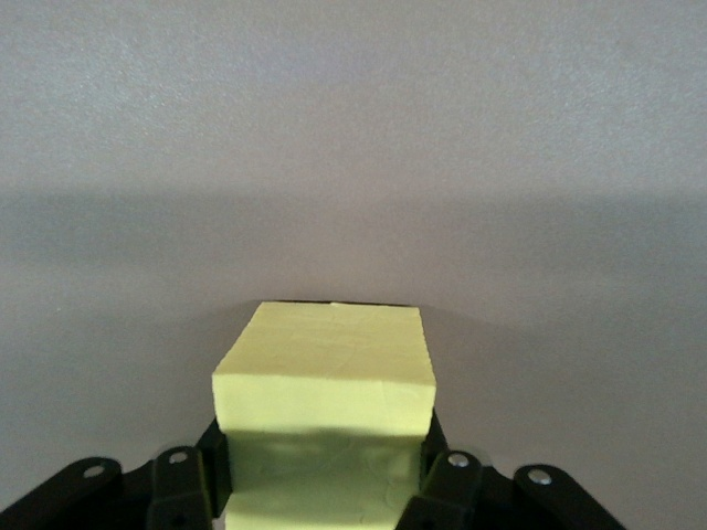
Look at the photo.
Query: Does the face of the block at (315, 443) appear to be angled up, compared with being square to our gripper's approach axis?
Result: No.
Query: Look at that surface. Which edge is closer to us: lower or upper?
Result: The upper edge.
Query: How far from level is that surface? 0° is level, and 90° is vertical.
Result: 1 degree.
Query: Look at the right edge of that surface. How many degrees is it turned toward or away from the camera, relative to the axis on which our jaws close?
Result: 1 degree toward the camera.
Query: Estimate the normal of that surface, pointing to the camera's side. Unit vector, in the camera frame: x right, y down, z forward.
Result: x=-0.03, y=0.26, z=-0.97
